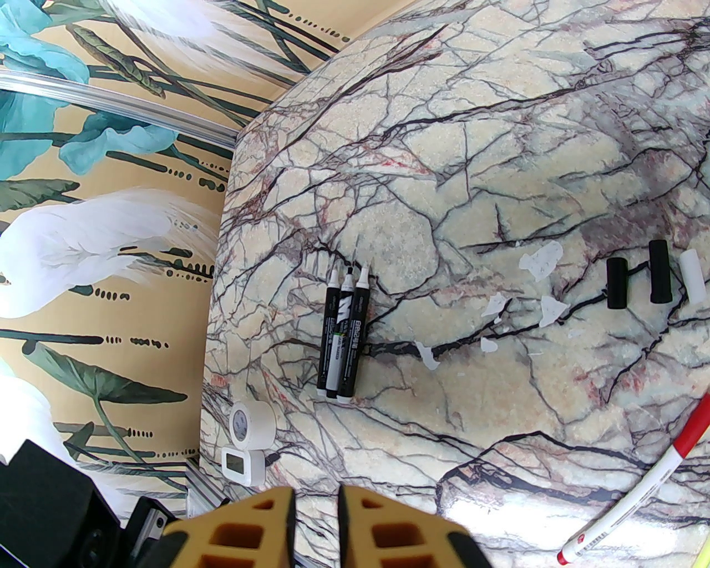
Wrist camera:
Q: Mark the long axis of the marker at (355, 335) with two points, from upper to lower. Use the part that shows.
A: (365, 266) and (345, 403)
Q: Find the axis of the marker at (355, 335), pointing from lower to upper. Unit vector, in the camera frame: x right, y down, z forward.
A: x=0.14, y=-0.99, z=0.09
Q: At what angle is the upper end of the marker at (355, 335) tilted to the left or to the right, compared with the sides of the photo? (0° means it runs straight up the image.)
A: right by 9 degrees
